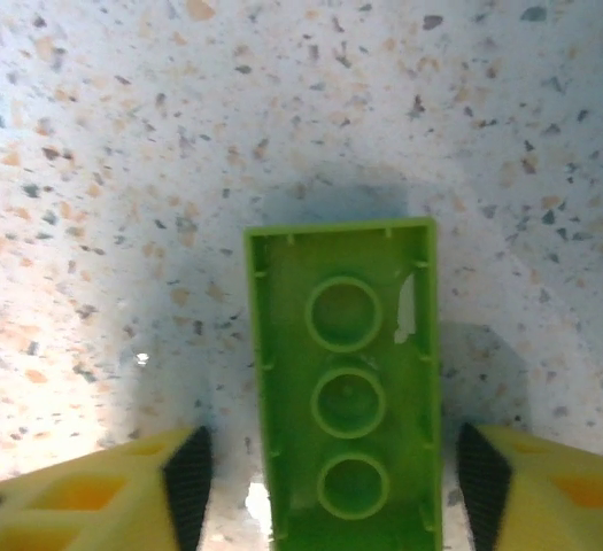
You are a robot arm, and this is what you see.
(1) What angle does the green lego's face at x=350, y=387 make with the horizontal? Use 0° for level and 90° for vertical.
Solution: 3°
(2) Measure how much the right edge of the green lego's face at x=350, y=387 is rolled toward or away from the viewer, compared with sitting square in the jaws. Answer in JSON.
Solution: {"direction": "away", "degrees": 3}
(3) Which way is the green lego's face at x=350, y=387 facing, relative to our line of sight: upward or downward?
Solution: down
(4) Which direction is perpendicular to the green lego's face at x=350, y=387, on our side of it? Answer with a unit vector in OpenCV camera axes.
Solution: x=-0.01, y=0.12, z=-0.99
